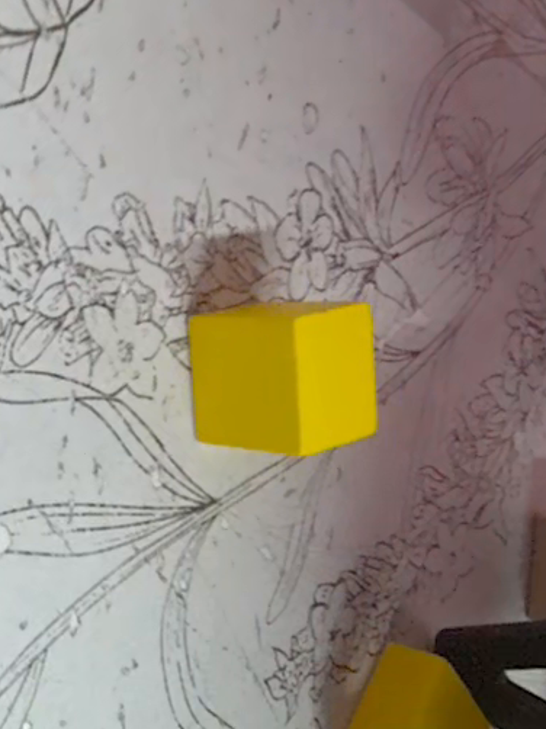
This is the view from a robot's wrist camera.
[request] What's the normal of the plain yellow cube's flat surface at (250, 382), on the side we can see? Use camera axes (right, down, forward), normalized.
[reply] (-0.55, 0.19, -0.81)
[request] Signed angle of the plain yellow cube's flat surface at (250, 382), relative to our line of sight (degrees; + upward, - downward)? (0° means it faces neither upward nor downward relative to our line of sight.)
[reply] -14
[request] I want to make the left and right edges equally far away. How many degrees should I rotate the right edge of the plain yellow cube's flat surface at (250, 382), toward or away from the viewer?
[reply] Turn it away from the viewer by 36 degrees
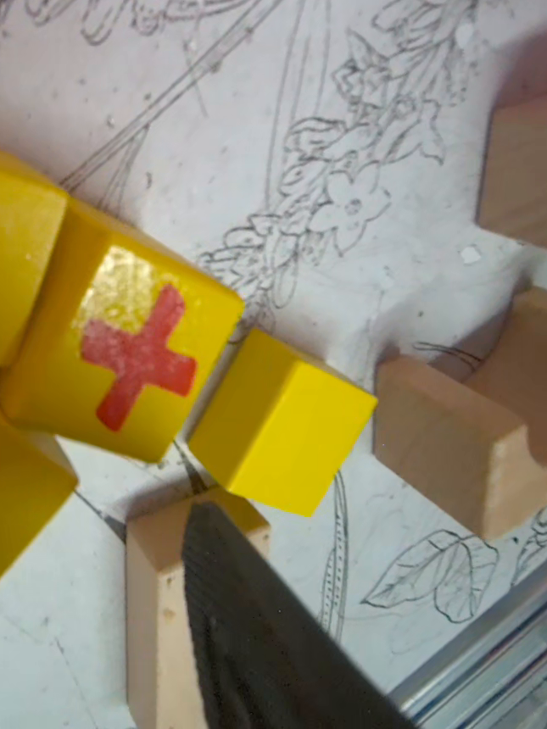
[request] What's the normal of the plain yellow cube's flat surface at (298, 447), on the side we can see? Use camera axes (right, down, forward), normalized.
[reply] (0.64, 0.46, -0.62)
